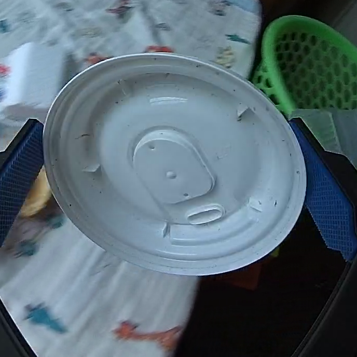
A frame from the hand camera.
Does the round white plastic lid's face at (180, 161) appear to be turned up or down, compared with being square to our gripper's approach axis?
Up
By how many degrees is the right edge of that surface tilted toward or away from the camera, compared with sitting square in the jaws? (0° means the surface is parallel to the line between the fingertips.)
7° toward
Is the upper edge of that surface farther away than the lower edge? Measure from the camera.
No
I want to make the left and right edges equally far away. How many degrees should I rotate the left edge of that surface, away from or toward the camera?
Turn it 3° toward the camera
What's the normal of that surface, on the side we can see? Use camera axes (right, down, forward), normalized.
x=-0.06, y=0.21, z=-0.98
